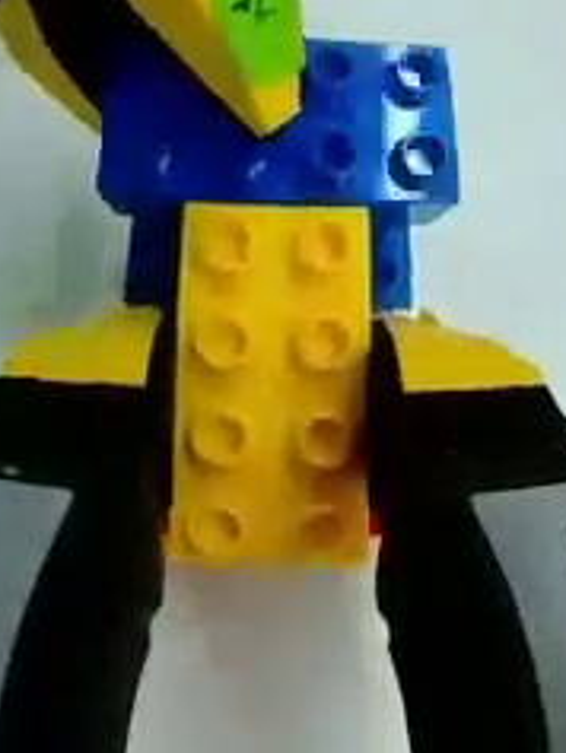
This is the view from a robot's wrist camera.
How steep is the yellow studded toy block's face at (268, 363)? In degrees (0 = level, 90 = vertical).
19°.
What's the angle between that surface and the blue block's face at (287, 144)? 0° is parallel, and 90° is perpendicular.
10°.
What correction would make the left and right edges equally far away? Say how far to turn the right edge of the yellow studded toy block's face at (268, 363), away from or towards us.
Turn it towards us by 2°.
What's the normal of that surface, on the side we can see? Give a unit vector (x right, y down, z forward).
x=0.05, y=-0.01, z=-1.00
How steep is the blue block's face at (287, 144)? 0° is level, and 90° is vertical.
29°.
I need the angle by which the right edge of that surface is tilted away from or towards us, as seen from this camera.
Away from us by 6°.
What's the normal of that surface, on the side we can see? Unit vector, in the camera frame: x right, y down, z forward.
x=0.10, y=0.17, z=-0.98
